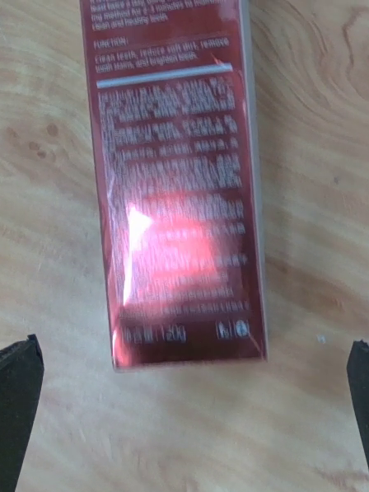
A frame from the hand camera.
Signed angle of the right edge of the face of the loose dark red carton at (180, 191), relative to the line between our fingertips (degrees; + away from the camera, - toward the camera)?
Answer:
-7
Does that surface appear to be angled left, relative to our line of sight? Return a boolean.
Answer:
true
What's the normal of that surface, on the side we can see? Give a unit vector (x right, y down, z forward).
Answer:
[-0.16, -0.03, -0.99]
